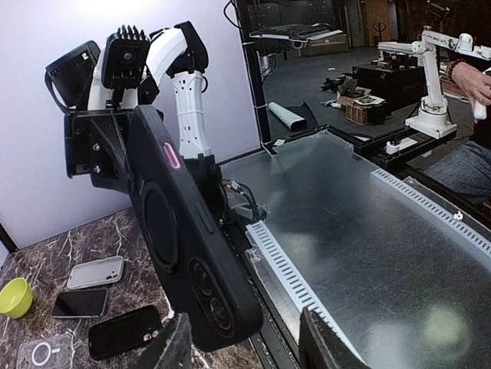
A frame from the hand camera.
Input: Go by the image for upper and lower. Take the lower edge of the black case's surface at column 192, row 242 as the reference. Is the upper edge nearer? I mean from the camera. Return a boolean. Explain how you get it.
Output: Normal (right, down, forward): (-0.74, 0.11, -0.66)
Result: true
